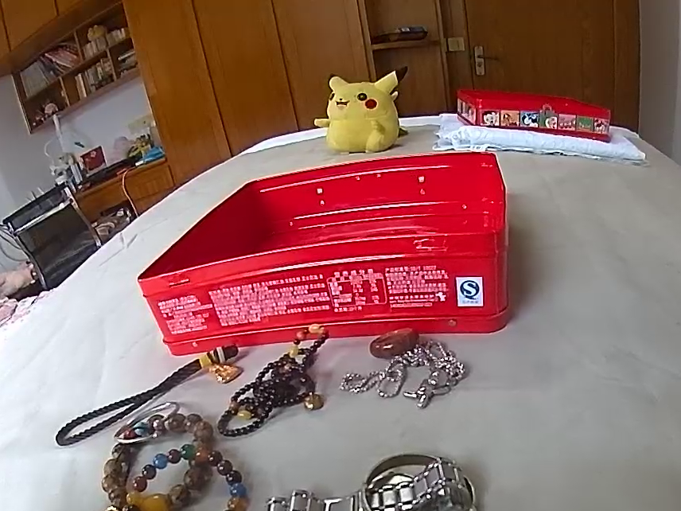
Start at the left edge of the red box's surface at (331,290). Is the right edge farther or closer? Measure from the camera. Closer
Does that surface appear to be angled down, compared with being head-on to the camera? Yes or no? Yes
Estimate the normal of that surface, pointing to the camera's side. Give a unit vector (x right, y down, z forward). (-0.23, 0.39, -0.89)
